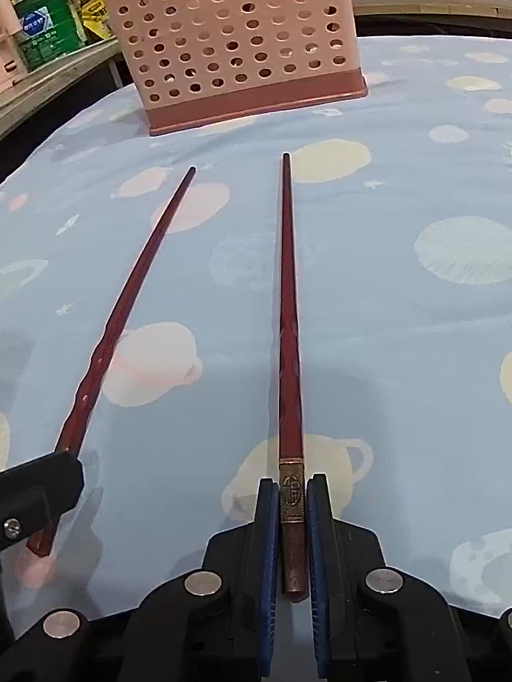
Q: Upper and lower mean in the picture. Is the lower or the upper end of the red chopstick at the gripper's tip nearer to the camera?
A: lower
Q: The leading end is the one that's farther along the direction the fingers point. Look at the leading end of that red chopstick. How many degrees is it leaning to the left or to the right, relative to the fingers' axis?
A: left by 2°
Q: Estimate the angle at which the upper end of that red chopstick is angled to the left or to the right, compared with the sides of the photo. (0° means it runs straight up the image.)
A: left by 1°
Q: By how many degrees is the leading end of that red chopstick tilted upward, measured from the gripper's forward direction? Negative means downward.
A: 36
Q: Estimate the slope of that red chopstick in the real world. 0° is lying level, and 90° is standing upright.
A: 3°
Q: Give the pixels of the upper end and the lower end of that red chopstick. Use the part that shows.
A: (285,154) and (294,601)
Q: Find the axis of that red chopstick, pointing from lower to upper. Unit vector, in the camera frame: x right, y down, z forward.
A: (0.03, -0.72, 0.69)
